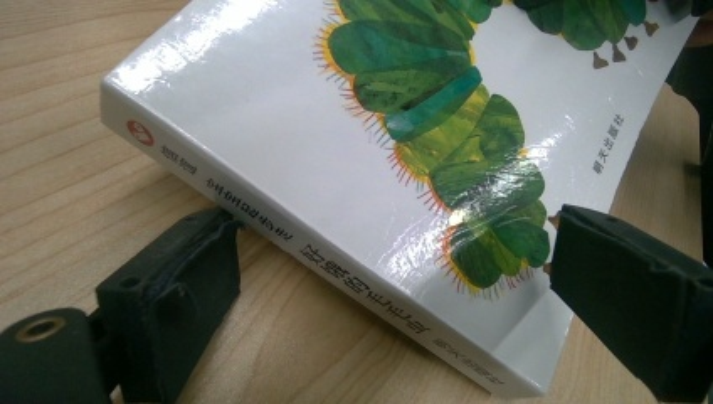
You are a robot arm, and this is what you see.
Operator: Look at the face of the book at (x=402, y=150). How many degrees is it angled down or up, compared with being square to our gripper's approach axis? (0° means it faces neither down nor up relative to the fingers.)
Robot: up by 32 deg
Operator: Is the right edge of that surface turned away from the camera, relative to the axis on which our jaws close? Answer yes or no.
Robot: yes
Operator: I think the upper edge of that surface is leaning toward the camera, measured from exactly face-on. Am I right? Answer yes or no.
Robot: no
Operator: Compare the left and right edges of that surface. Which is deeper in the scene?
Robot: the right edge
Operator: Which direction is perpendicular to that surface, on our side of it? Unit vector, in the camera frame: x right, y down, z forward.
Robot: x=0.35, y=-0.24, z=-0.91
